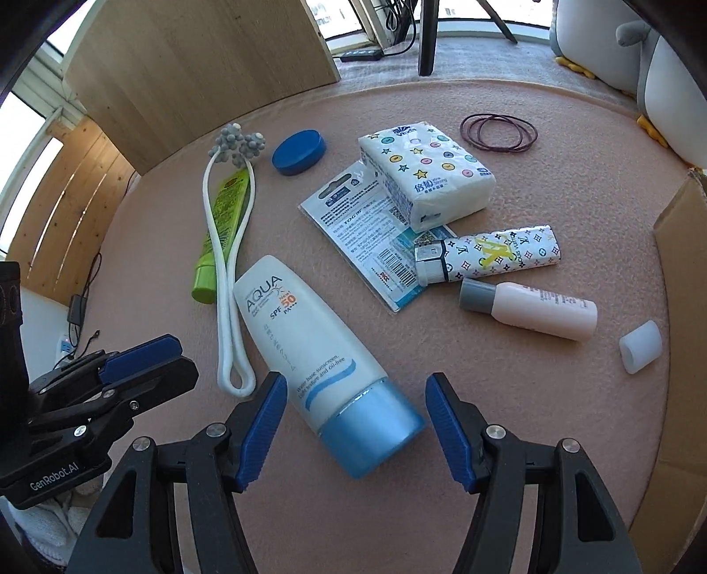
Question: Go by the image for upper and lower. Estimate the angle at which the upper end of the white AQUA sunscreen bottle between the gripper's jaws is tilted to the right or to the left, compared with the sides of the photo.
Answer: 36° left

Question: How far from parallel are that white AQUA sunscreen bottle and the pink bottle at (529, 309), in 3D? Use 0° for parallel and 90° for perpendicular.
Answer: 30°

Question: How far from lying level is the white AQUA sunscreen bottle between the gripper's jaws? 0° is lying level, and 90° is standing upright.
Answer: 1°

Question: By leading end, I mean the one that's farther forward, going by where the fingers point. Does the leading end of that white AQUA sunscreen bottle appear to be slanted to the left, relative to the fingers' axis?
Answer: Yep

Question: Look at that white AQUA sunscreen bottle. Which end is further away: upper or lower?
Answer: Upper

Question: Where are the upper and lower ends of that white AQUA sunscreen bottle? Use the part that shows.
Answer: (253, 264) and (393, 455)

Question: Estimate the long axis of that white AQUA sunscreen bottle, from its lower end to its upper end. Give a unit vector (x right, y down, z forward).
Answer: x=-0.59, y=-0.62, z=0.52

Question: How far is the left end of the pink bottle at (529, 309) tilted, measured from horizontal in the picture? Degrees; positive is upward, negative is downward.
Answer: 13

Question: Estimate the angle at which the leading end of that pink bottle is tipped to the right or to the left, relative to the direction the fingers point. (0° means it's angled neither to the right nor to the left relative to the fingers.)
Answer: 59° left

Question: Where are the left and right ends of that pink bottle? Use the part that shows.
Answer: (459, 293) and (596, 326)

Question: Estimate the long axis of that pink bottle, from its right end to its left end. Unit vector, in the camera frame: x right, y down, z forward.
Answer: x=-0.85, y=-0.17, z=0.50

